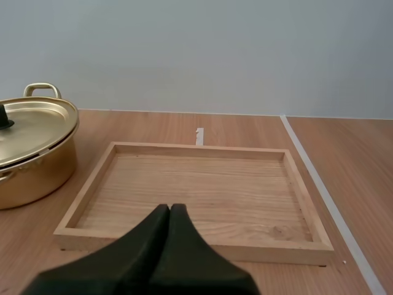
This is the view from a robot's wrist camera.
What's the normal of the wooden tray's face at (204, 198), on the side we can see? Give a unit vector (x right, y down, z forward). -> [0.02, -0.82, -0.57]
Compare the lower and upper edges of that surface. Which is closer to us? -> Lower
